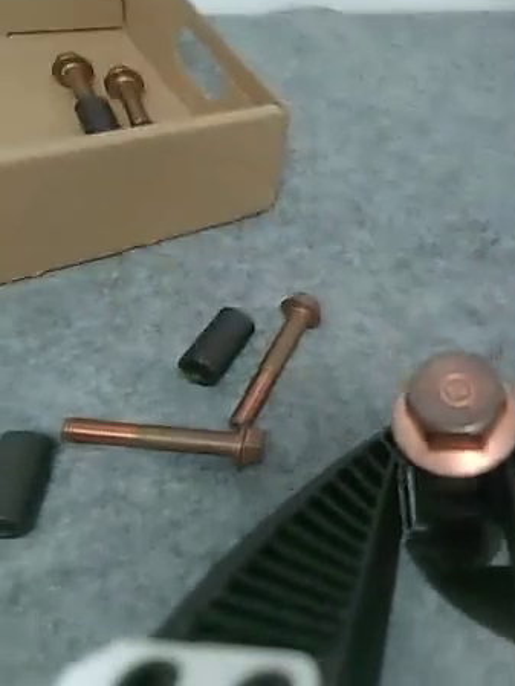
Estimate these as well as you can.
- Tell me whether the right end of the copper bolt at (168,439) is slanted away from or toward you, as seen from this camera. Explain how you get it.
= Ends: right (263,447); left (63,429)
Axis, left to right (right, down, forward): [0.98, 0.13, -0.12]
Result: Toward.
